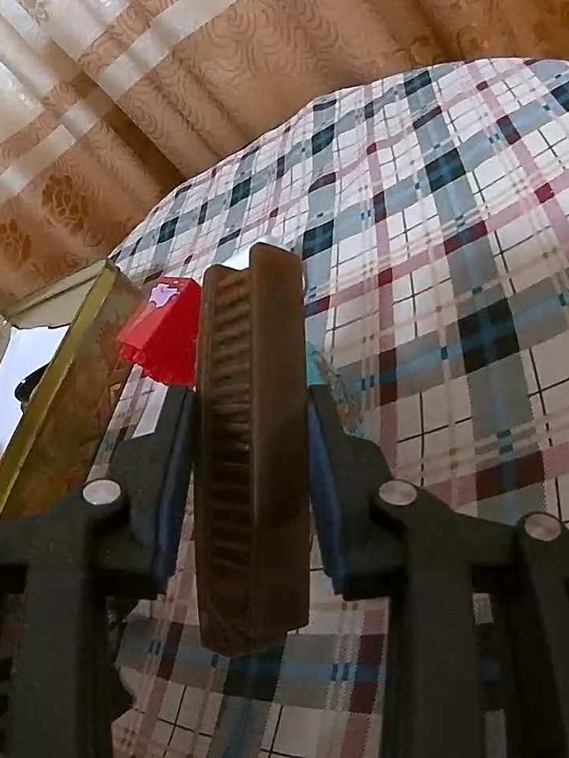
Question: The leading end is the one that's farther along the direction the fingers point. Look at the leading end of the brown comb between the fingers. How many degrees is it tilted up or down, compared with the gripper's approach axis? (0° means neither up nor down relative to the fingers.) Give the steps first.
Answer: Ends: upper 249,244; lower 258,654
Axis, lower to upper (right, down, forward): [-0.04, -0.97, 0.22]
Fingers: [-0.08, -0.46, 0.89]
Result: 50 deg up

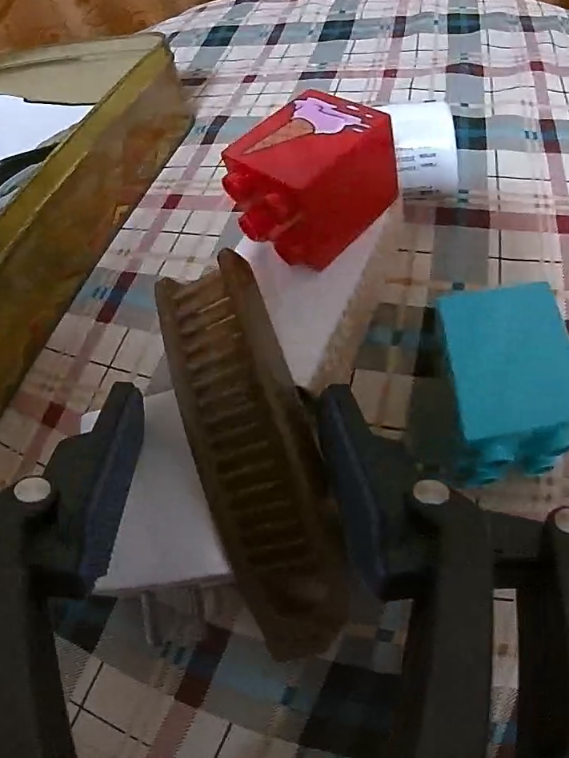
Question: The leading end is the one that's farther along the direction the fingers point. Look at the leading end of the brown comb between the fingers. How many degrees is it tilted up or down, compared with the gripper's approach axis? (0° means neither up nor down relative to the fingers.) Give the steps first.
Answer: Ends: upper 195,258; lower 320,651
Axis, lower to upper (right, down, forward): [-0.32, -0.92, 0.23]
Fingers: [-0.11, -0.46, 0.88]
Result: 46 deg up

